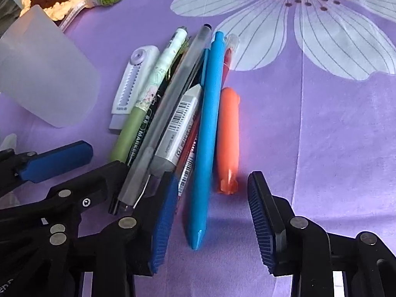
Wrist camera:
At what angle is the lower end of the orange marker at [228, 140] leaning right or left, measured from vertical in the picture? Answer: Left by 2 degrees.
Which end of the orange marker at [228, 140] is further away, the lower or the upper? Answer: Upper.
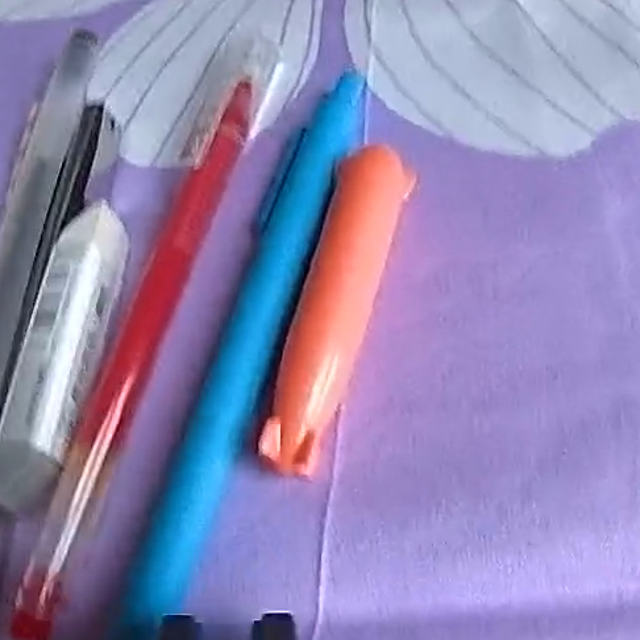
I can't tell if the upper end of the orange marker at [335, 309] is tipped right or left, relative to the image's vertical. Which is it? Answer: Right.
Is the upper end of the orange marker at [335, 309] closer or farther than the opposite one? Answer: Farther.
